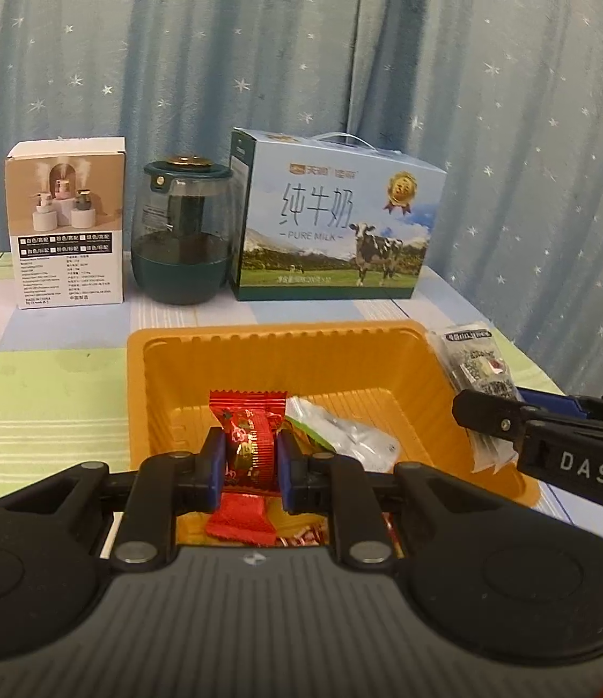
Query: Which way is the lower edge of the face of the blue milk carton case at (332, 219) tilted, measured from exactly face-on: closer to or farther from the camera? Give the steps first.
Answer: Normal (right, down, forward): x=0.34, y=0.57, z=-0.75
Result: farther
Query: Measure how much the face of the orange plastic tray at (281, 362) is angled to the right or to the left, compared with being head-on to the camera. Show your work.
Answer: Normal (right, down, forward): x=0.36, y=0.45, z=-0.82
Result: right by 21 degrees
